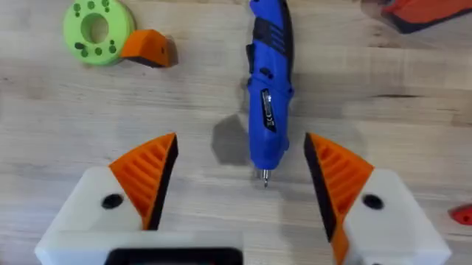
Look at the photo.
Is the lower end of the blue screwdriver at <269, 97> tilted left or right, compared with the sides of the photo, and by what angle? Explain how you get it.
Ends: lower <265, 186>; upper <273, 0>
Result: 3° left.

